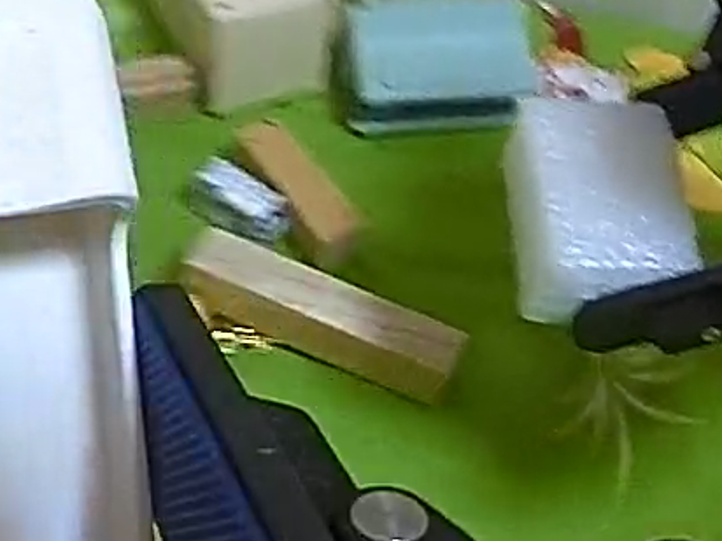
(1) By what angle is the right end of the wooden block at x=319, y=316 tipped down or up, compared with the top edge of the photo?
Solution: 23 deg down
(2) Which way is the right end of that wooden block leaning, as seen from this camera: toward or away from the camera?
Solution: toward
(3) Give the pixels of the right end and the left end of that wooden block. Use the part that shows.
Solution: x=453, y=373 and x=183, y=258
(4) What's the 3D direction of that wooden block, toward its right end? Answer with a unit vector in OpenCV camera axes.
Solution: x=0.92, y=0.38, z=-0.14
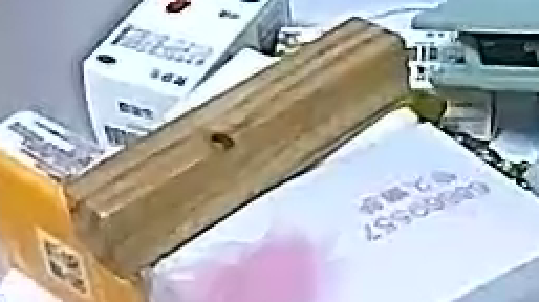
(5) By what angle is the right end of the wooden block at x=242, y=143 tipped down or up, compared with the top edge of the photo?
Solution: 32 deg up
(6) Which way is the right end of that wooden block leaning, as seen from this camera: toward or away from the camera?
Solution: away
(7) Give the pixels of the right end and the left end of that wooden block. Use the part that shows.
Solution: x=403, y=41 and x=82, y=244
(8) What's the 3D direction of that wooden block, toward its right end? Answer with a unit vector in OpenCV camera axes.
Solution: x=0.80, y=-0.51, z=0.31
